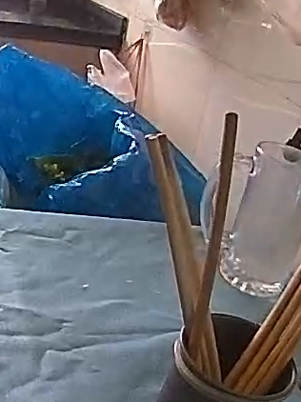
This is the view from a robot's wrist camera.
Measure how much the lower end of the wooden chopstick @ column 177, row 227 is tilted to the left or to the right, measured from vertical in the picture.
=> Right by 11°.
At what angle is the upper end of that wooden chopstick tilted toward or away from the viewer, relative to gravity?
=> Away by 7°.
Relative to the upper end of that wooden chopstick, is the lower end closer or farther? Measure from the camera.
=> Farther.
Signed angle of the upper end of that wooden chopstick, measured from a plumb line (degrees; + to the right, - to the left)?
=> -28
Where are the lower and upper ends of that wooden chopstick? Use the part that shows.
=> column 193, row 322 and column 157, row 133
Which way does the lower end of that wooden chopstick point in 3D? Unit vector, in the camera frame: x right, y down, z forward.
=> (0.20, 0.96, 0.19)
